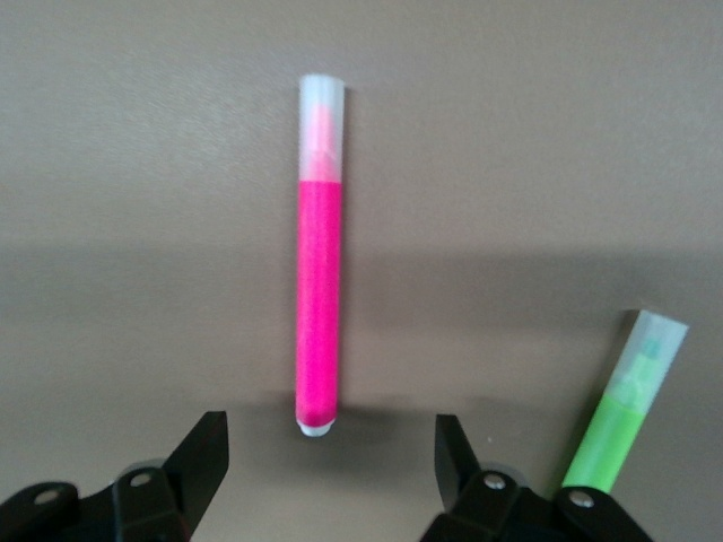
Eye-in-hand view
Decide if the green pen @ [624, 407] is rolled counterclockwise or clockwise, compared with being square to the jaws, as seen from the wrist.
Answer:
Clockwise.
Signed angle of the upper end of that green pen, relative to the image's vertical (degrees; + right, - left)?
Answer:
24
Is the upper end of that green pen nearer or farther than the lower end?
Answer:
Nearer.
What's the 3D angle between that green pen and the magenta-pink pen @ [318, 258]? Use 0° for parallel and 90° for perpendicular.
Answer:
16 degrees.
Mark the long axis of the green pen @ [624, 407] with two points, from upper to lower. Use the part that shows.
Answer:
[665, 317] and [583, 498]
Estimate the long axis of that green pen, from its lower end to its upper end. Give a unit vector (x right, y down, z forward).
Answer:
(0.31, -0.94, -0.15)
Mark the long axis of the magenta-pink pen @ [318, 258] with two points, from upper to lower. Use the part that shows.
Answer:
[324, 75] and [312, 436]
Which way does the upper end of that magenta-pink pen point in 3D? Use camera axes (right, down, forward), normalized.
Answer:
(0.04, -0.99, -0.12)
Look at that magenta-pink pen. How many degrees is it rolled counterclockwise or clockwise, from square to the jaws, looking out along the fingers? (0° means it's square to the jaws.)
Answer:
3 degrees clockwise.
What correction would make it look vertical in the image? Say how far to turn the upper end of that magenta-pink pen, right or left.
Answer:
Turn it 2 degrees left.
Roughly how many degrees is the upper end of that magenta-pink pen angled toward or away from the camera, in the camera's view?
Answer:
7 degrees toward the camera.
